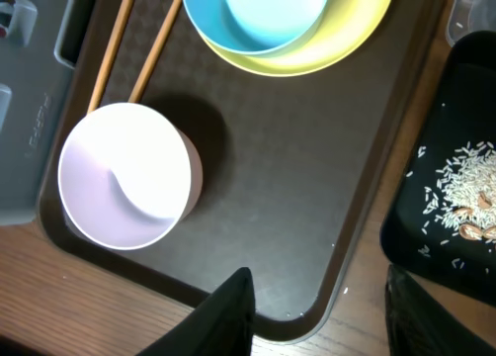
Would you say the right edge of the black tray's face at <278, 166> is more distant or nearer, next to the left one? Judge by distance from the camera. Nearer.
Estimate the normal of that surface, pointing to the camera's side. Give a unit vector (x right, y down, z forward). (-0.32, 0.01, -0.95)
